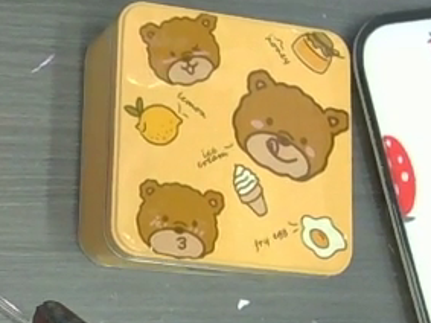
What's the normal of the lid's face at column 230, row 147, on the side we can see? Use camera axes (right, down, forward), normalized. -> [0.52, -0.25, -0.81]
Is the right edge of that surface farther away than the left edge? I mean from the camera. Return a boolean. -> true
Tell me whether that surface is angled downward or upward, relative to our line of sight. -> up
